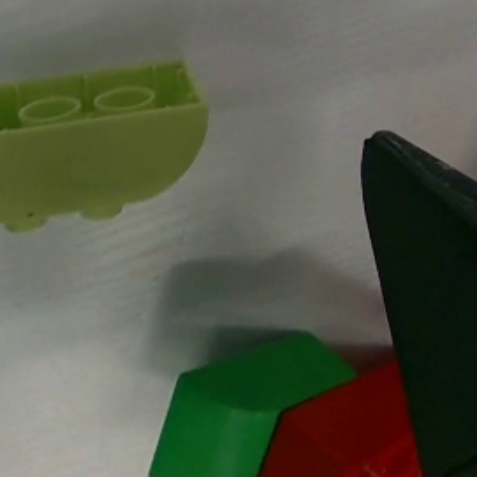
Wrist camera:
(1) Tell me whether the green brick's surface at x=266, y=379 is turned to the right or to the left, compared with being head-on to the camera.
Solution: to the right
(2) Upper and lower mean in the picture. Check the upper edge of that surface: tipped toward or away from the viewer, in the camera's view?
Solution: away from the viewer
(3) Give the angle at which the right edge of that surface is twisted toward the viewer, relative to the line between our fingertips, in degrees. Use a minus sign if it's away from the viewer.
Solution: -12
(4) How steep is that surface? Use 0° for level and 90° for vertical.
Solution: 89°
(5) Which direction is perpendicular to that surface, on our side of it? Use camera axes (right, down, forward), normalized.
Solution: [0.24, -0.87, -0.44]
